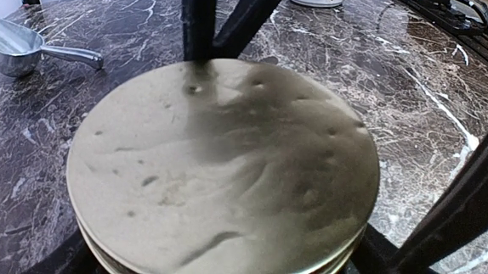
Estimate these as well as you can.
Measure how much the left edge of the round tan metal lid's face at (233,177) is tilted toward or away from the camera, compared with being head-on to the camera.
2 degrees toward

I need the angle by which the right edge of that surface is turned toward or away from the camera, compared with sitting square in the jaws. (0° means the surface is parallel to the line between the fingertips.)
1 degree away

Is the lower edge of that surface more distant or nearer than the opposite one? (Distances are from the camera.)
nearer

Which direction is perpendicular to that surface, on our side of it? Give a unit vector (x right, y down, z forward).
(0.05, -0.67, -0.74)

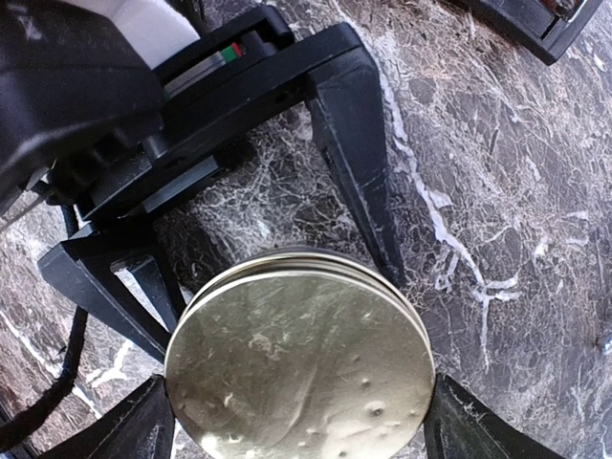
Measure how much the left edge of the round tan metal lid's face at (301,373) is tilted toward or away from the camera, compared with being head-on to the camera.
2 degrees away

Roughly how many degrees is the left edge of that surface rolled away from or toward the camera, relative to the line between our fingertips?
2 degrees away

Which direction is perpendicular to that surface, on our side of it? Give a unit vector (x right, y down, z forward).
(-0.01, 0.05, -1.00)

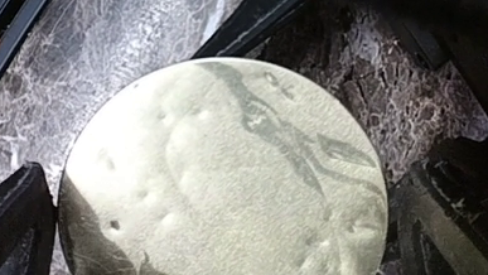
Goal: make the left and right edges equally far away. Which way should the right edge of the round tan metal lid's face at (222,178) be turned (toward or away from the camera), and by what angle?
turn it 1 degree toward the camera

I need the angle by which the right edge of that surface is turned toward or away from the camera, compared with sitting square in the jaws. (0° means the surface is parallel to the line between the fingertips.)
2 degrees away

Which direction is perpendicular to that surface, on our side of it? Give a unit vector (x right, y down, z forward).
(0.07, -0.01, -1.00)

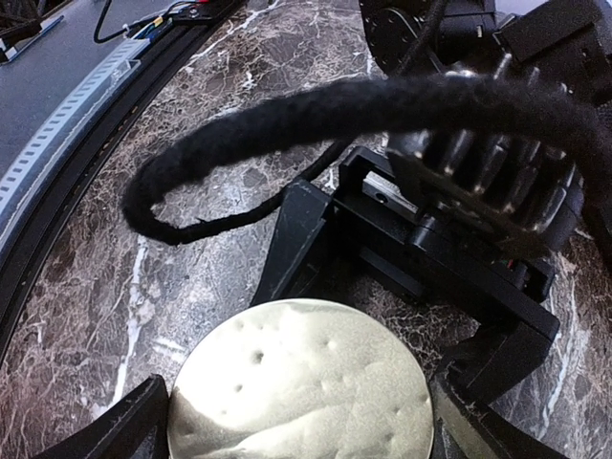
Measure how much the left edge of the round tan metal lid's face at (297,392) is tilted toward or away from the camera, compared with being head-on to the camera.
0 degrees

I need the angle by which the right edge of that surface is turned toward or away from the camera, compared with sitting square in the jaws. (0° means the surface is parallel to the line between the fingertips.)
1 degree away

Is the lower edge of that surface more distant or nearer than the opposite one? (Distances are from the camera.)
nearer

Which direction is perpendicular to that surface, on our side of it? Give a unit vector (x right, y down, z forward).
(0.03, -0.60, -0.80)

